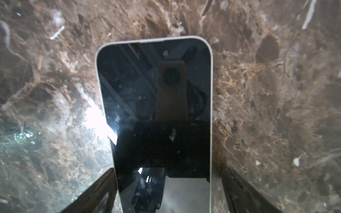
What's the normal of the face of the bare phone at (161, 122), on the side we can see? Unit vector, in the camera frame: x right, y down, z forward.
x=-0.01, y=0.19, z=-0.98
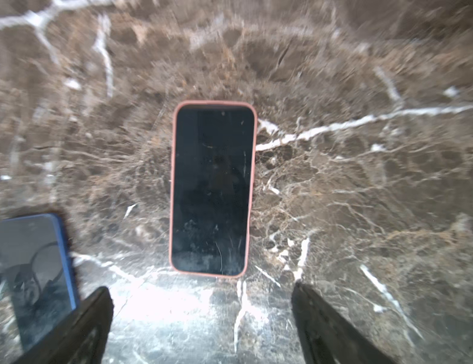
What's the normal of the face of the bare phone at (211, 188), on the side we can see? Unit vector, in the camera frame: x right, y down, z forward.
x=0.07, y=0.10, z=-0.99
